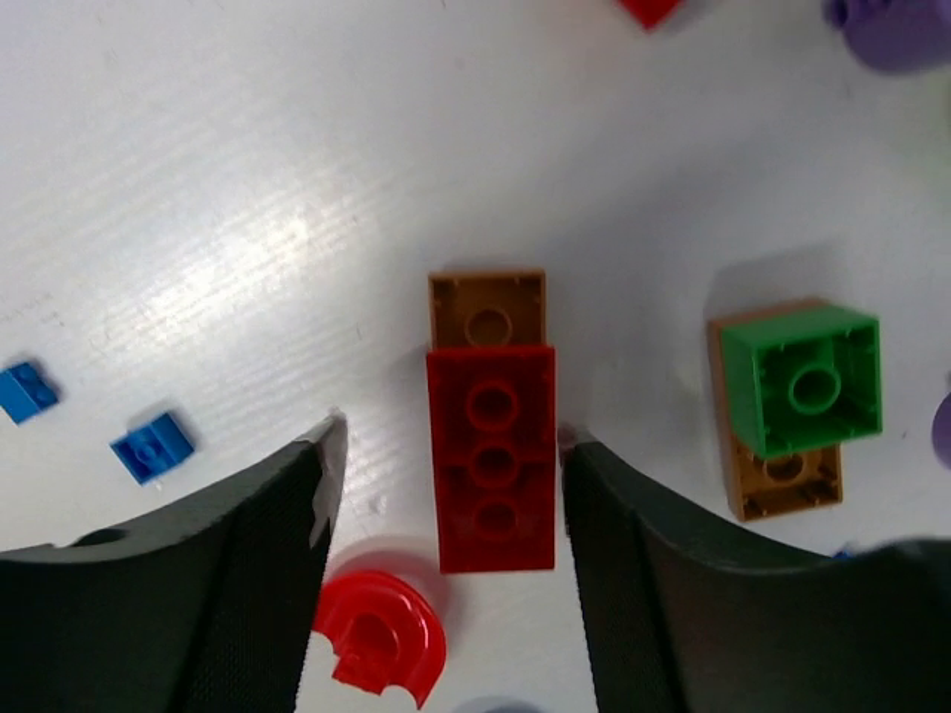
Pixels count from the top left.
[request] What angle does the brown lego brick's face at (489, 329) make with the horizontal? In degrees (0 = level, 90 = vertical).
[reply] 7°.
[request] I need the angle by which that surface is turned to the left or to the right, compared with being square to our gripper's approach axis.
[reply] To the right by 2°.
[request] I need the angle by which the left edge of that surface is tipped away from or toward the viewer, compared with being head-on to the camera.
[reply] Toward the viewer by 3°.
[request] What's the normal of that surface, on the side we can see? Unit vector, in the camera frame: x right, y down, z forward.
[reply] (0.02, 0.15, -0.99)
